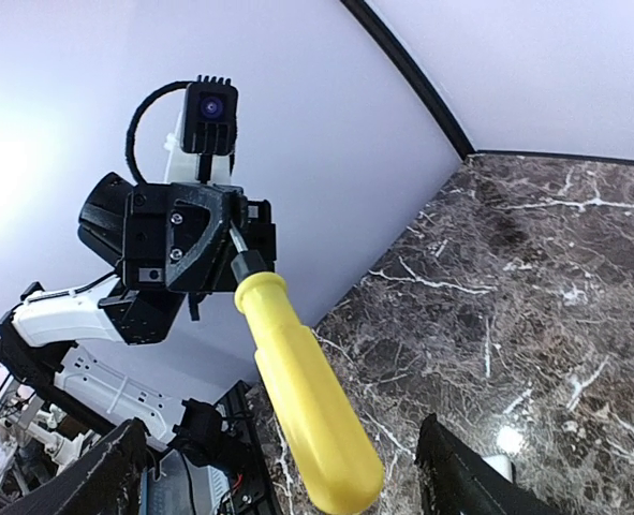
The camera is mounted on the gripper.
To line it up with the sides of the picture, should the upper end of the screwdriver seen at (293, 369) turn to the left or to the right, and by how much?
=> turn it right by 24°
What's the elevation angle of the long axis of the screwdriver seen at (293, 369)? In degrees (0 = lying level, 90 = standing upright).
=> 19°
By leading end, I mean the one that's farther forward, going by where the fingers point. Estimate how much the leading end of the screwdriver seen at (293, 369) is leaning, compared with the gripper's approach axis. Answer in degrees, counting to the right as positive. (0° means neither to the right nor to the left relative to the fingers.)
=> -19
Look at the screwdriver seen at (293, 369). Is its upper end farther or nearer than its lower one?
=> farther
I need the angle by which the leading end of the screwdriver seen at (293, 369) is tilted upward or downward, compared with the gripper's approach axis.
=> up by 12°
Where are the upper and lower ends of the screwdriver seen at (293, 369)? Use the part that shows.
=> (231, 225) and (358, 512)
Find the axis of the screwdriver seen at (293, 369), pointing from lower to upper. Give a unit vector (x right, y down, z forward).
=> x=-0.39, y=-0.57, z=0.72
